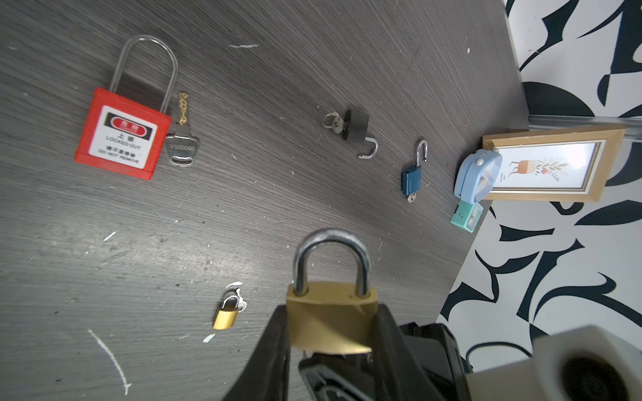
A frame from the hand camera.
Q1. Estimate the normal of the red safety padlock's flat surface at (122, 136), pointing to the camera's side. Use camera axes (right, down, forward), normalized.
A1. (0.53, 0.32, -0.79)

